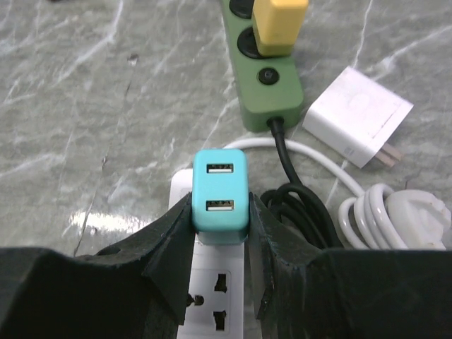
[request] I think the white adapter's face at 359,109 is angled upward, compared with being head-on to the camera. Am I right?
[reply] Yep
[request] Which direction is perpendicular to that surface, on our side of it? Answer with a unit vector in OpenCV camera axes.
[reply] [-0.09, -0.36, -0.93]
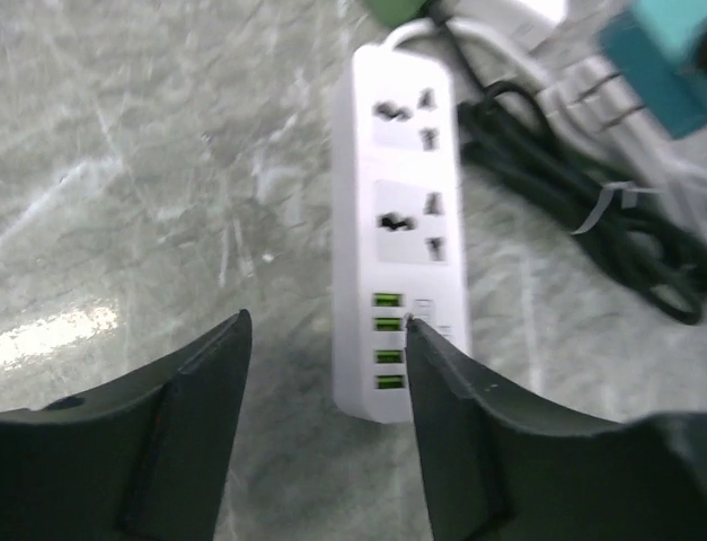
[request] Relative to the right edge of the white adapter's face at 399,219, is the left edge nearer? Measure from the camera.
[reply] Yep
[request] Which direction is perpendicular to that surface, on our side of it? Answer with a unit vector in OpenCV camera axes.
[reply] [0.37, -0.18, -0.91]
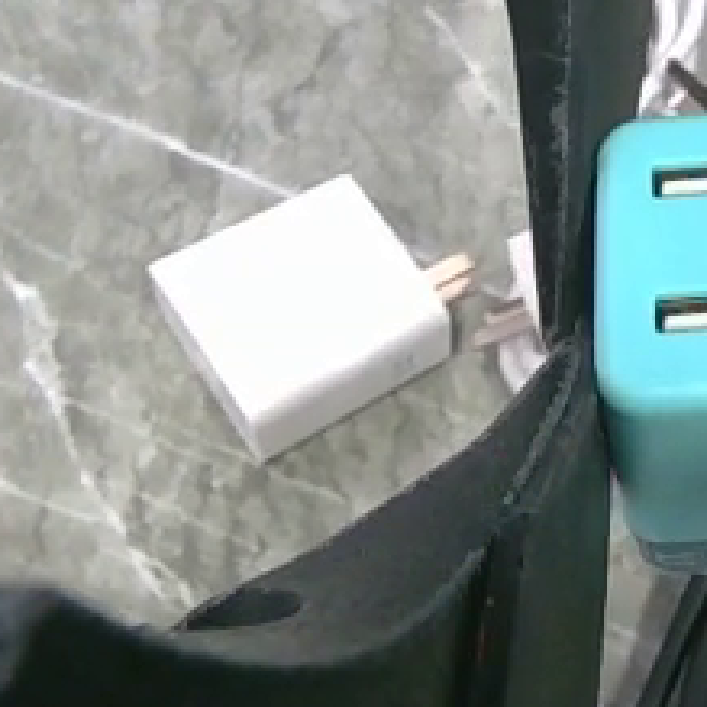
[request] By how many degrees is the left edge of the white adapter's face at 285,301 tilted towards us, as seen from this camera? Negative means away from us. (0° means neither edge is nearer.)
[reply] -5
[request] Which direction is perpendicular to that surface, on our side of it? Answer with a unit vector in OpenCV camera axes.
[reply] [-0.03, -0.43, -0.90]
